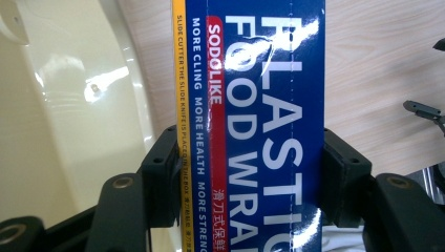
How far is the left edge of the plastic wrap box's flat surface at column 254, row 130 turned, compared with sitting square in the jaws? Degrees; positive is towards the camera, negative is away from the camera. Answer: 4
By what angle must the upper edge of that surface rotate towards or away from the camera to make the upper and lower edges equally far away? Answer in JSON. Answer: {"turn": "away", "degrees": 6}
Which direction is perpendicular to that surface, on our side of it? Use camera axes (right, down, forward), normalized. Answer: [0.06, 0.08, -1.00]
